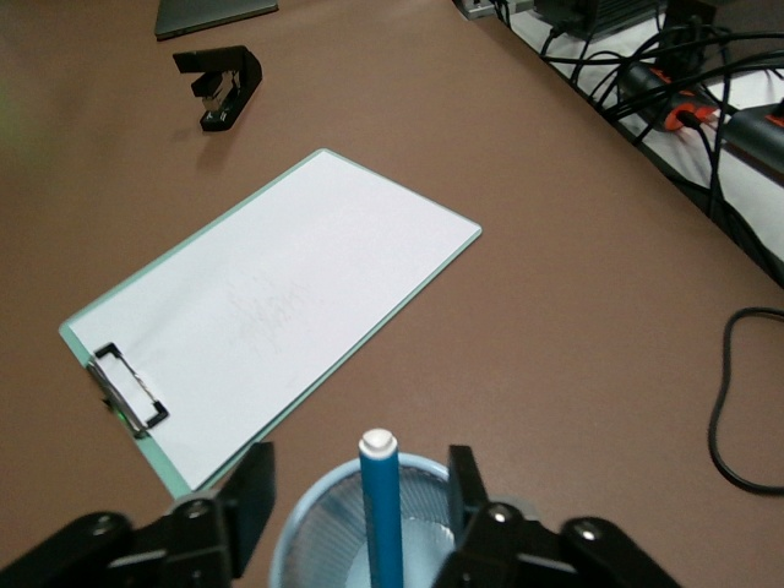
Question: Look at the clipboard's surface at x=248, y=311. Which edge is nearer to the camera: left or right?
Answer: the right edge

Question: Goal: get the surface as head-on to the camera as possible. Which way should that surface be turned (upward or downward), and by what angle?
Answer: turn it 40° downward

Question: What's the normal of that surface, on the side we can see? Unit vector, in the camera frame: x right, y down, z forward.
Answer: (-0.13, -0.63, -0.76)

